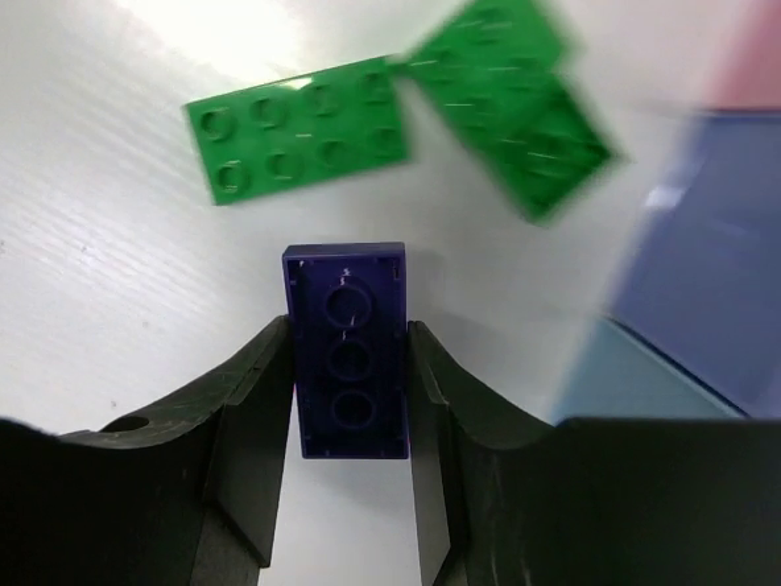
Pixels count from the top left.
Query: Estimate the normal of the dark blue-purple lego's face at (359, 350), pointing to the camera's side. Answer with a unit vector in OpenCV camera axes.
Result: [0.07, 0.27, -0.96]
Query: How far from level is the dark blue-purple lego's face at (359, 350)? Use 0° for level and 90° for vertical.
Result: 3 degrees
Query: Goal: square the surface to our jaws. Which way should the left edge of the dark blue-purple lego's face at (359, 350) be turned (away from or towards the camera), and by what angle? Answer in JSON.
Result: {"turn": "away", "degrees": 3}
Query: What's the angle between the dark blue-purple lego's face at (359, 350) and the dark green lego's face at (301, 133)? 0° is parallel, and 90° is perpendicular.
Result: 2 degrees
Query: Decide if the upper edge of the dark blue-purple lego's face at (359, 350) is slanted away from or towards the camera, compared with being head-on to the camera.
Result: towards
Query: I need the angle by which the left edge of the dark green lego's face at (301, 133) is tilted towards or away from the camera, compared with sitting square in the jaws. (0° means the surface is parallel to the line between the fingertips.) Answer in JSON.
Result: {"direction": "towards", "degrees": 4}
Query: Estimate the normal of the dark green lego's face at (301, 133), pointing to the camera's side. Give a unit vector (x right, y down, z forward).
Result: [0.10, 0.24, -0.97]
